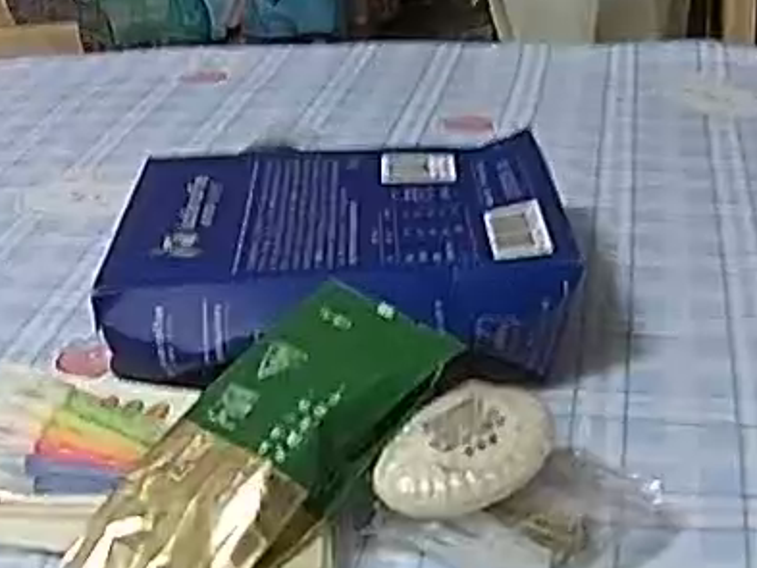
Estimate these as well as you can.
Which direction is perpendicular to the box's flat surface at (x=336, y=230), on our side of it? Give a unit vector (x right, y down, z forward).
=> [-0.03, -0.89, -0.45]
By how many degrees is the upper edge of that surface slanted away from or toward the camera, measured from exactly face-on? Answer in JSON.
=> {"direction": "away", "degrees": 66}
